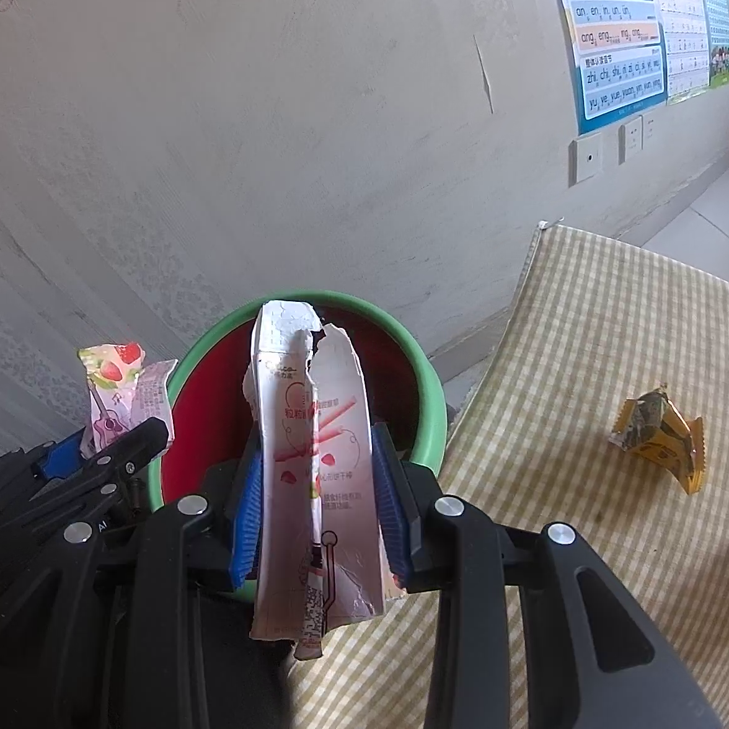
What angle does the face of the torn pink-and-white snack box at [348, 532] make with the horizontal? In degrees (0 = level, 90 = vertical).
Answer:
28°
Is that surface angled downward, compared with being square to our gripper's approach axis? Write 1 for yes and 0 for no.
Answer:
0
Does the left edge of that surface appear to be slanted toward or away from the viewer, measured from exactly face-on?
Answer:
toward
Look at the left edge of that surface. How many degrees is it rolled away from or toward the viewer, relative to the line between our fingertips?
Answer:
4° toward
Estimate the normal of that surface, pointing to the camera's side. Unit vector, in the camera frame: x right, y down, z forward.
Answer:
(0.18, -0.40, -0.90)
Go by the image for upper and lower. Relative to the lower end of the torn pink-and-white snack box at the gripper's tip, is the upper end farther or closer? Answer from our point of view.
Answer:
farther
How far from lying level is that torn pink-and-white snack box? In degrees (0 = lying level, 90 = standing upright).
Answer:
11°
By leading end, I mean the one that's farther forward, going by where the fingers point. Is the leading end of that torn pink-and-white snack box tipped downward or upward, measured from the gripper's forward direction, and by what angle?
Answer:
47° up
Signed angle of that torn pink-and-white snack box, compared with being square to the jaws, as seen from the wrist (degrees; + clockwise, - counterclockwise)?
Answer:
-5
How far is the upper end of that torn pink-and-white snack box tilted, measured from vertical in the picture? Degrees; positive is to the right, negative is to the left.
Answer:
-5
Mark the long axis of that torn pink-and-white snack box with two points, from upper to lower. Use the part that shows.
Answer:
[332, 323] and [359, 628]
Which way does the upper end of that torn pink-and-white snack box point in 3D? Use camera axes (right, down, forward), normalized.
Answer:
(-0.12, -0.91, 0.41)
